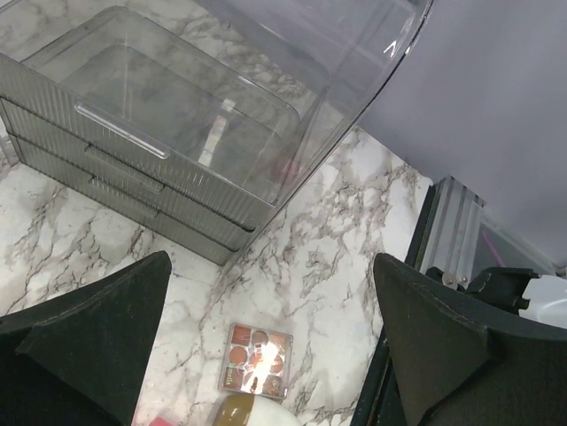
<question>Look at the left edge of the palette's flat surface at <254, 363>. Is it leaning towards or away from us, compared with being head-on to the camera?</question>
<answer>Towards us</answer>
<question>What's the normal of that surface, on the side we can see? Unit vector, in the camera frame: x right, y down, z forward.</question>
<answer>[0.35, -0.43, -0.83]</answer>
